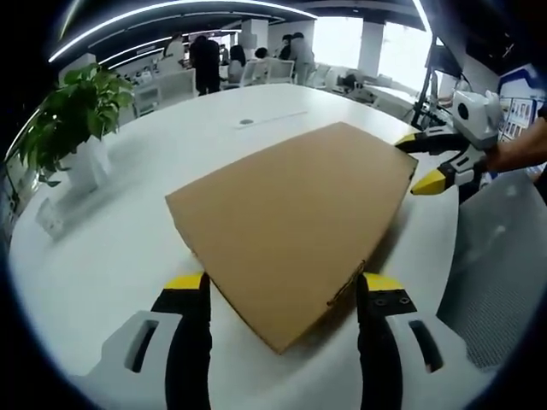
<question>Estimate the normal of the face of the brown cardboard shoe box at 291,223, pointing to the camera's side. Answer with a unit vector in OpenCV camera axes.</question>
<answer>[0.03, -0.68, -0.74]</answer>
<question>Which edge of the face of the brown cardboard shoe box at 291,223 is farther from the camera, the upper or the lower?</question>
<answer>The upper edge.</answer>
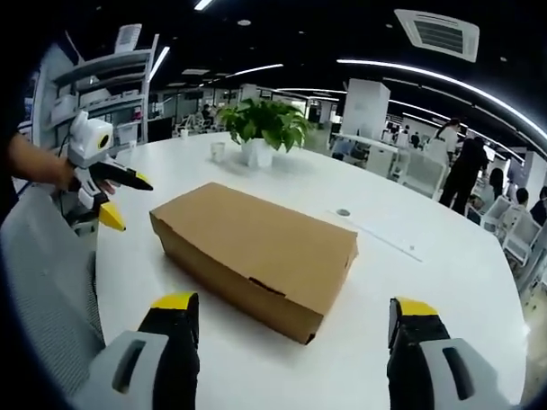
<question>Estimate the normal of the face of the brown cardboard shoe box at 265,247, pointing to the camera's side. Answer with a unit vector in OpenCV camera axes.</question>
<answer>[0.07, -0.88, -0.47]</answer>
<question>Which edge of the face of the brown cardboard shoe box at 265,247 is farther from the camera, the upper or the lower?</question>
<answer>The upper edge.</answer>
